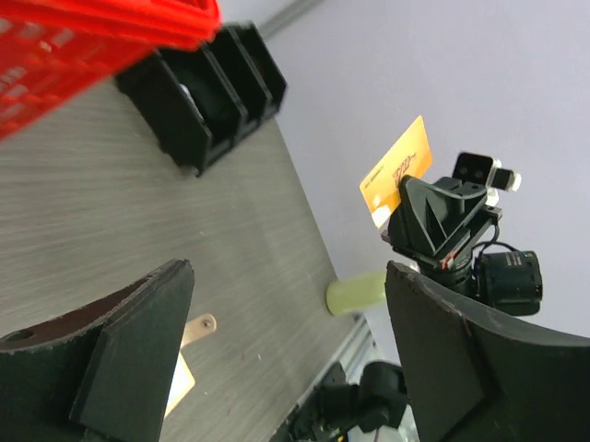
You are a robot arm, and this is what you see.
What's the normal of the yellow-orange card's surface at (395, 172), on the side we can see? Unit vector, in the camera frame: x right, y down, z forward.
[0.64, 0.30, -0.71]
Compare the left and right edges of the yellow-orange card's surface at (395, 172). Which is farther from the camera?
Right.
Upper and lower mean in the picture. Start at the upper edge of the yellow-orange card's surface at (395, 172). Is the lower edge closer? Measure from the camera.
Nope.
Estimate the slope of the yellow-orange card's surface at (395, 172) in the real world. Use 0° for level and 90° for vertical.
42 degrees.
